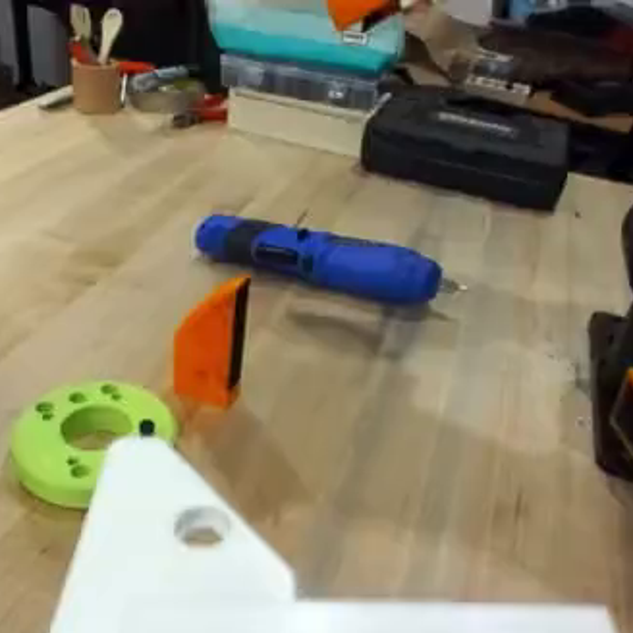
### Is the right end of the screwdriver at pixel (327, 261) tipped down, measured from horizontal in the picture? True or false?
True

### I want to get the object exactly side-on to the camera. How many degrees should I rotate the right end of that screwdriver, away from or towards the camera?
Turn it 11 degrees away from the camera

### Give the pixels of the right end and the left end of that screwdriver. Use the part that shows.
(459, 292) and (196, 230)

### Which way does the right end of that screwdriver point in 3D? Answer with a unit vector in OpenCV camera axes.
[0.95, 0.24, -0.18]

